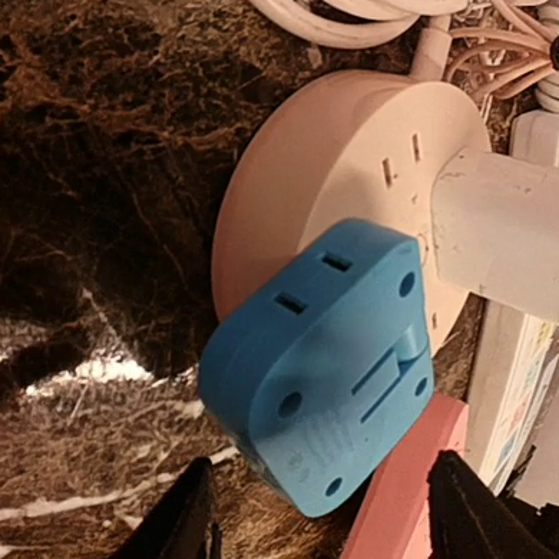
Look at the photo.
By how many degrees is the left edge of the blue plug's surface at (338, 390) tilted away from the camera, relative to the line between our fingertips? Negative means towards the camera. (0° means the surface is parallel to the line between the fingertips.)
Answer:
-45
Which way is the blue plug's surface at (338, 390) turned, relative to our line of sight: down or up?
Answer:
down
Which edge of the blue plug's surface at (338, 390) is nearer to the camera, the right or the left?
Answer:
the left edge
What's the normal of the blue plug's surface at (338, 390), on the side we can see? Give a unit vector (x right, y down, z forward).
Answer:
(0.66, 0.34, -0.67)
